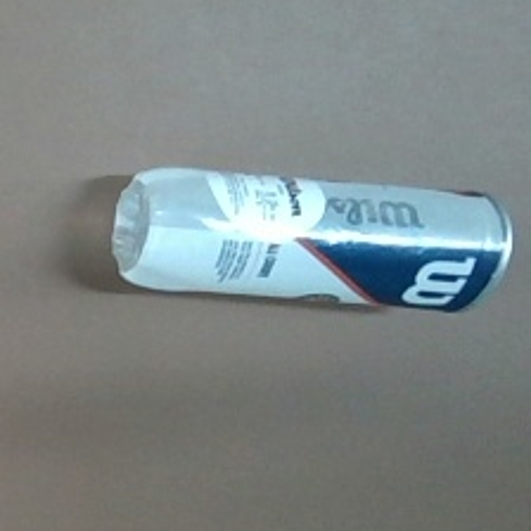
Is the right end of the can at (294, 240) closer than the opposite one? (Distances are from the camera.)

No.

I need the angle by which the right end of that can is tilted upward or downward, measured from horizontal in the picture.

5° downward.

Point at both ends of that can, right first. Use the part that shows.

(509, 260) and (114, 222)

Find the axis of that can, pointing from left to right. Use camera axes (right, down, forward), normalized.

[0.90, 0.11, 0.42]

